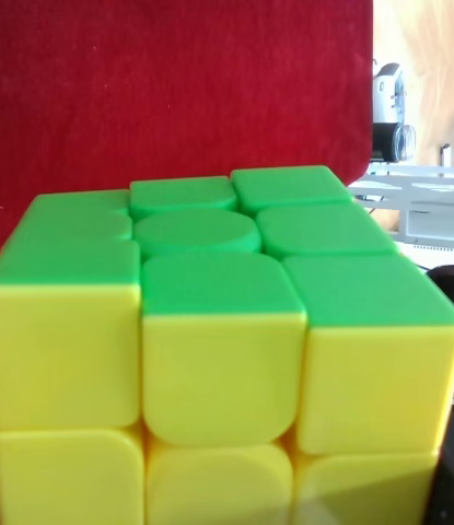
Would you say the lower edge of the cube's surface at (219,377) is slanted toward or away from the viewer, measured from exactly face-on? Away.
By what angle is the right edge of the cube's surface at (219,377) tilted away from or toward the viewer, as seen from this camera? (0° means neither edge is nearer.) Away by 6°.
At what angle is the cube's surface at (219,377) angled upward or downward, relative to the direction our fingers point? Up by 1°.
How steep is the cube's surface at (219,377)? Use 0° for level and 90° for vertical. 54°.
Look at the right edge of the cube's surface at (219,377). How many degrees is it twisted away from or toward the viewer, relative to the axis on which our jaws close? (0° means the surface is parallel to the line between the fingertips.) Away by 2°.
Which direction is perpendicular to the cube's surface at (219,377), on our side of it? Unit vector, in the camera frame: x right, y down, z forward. (0.11, 0.38, -0.92)
